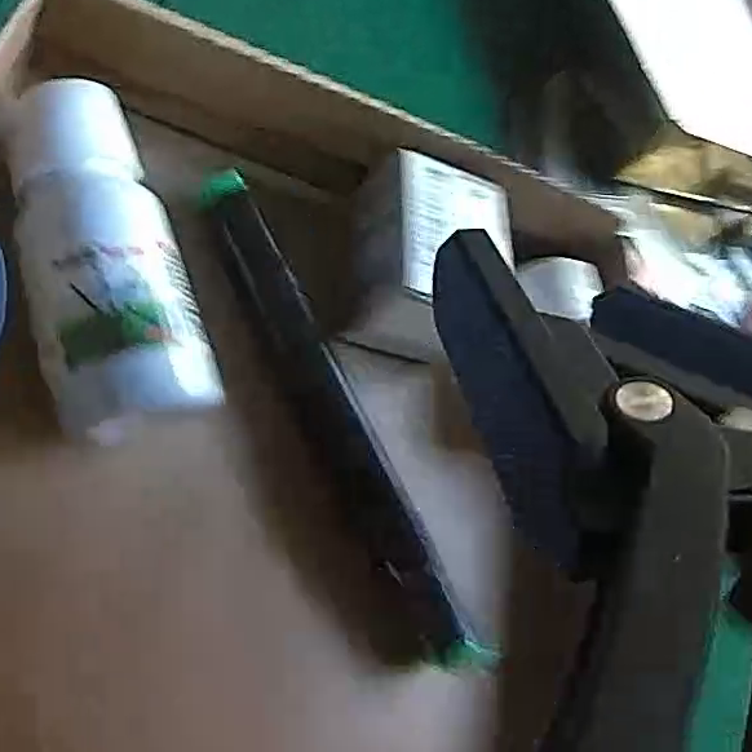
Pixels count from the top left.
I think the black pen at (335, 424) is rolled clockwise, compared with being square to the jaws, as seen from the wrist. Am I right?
no

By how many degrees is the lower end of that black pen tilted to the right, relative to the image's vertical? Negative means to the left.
27

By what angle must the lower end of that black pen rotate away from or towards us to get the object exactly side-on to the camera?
turn it towards us by 2 degrees

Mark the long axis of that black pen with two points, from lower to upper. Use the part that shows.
(459, 659) and (214, 182)

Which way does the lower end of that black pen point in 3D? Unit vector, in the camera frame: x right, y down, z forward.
(0.46, 0.89, 0.01)

